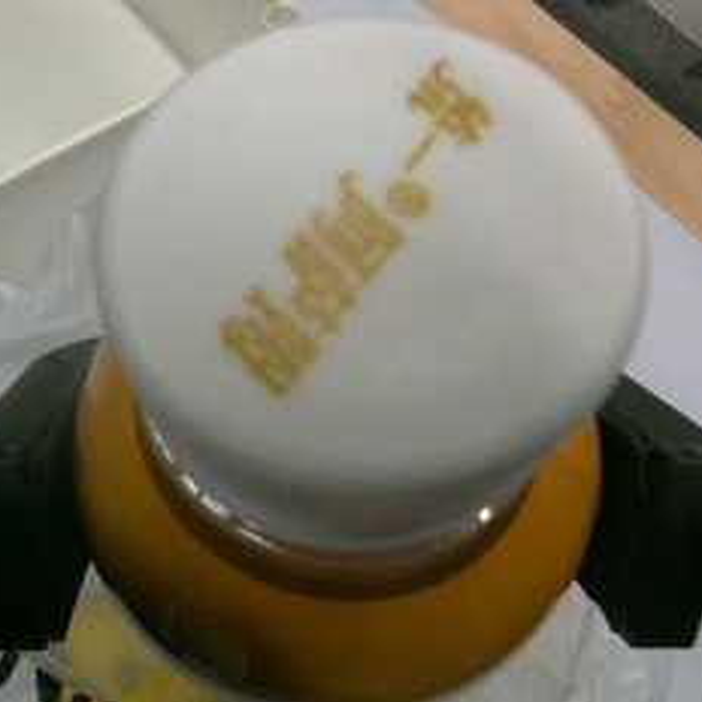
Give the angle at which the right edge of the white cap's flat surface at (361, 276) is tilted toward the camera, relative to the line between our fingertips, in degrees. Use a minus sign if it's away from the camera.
1

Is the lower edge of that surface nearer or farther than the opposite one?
Nearer.

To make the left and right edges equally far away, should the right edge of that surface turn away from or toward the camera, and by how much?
Turn it toward the camera by 7 degrees.

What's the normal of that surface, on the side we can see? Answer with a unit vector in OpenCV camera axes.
x=0.10, y=-0.27, z=-0.96

